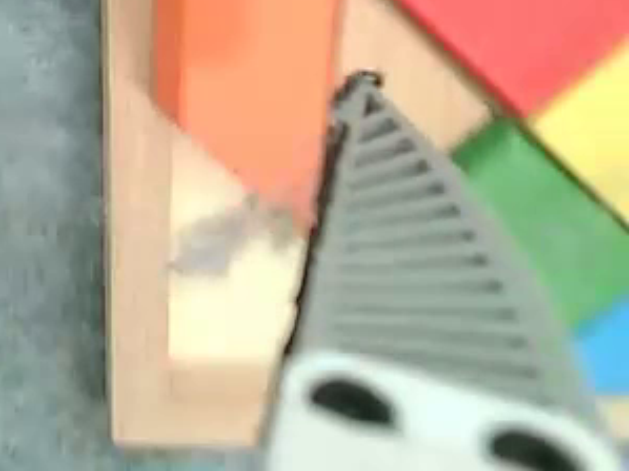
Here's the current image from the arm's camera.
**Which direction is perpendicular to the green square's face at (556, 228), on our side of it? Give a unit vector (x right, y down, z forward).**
[0.28, 0.54, -0.79]

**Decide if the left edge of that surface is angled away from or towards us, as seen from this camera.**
towards

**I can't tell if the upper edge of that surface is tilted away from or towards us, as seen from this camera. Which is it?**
towards

